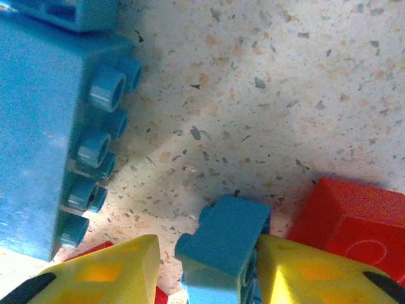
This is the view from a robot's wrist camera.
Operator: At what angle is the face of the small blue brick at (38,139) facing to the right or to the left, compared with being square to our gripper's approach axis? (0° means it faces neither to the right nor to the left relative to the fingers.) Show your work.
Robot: Normal (right, down, forward): (-0.04, 0.45, -0.89)
Fingers: (0.01, -0.43, 0.90)
Result: 2° left
